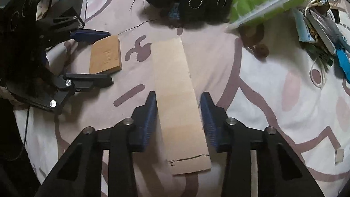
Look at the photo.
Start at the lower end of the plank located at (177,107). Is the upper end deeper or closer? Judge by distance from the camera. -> deeper
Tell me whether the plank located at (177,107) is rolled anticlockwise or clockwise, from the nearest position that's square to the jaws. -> anticlockwise
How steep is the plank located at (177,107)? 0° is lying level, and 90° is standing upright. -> 0 deg
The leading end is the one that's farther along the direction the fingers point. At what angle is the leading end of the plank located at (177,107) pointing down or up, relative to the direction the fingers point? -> up by 45 deg
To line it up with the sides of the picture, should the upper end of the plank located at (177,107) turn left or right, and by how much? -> turn it right by 11 deg
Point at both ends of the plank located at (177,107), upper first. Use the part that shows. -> (164,38) and (191,174)
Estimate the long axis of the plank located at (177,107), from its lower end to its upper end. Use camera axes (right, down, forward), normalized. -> (-0.18, -0.95, 0.25)
